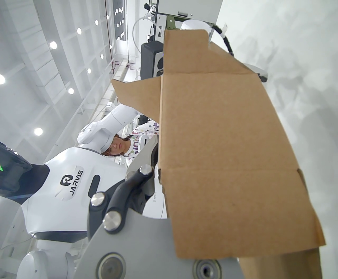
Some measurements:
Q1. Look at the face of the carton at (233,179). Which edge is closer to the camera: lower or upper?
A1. lower

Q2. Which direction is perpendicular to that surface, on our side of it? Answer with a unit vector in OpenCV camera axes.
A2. x=-0.01, y=-0.47, z=-0.88

